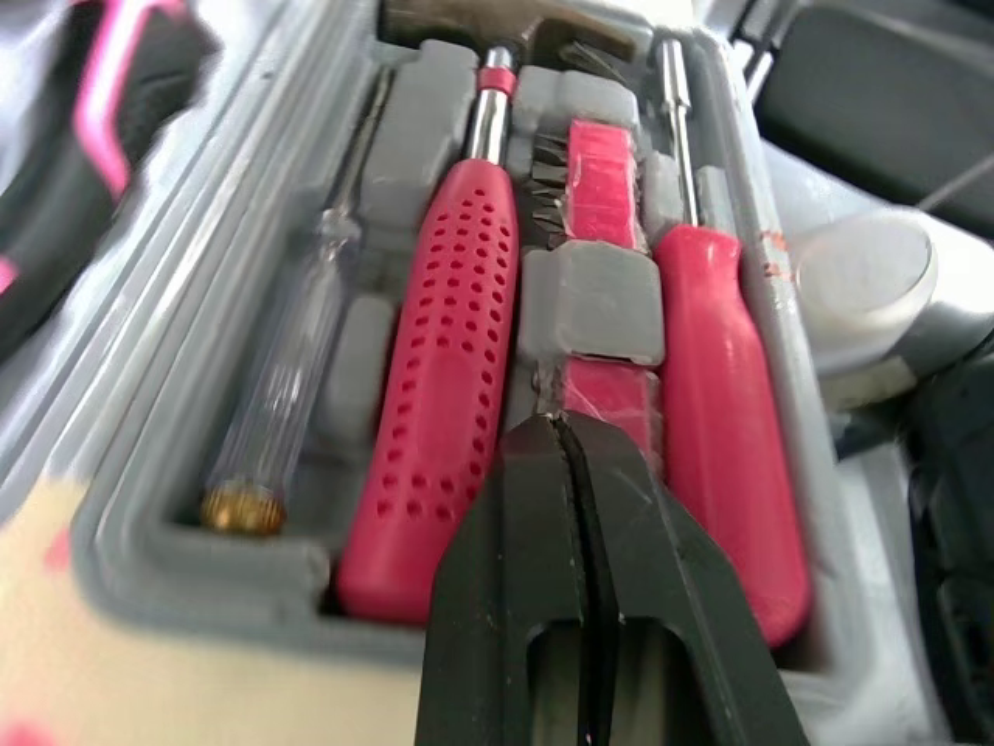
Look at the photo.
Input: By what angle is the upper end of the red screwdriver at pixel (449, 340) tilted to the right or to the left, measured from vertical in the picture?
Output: right by 11 deg
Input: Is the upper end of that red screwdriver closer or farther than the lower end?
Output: farther
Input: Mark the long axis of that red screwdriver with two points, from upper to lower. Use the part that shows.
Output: (507, 49) and (394, 622)
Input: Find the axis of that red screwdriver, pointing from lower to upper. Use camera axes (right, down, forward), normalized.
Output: [0.12, -0.83, 0.54]
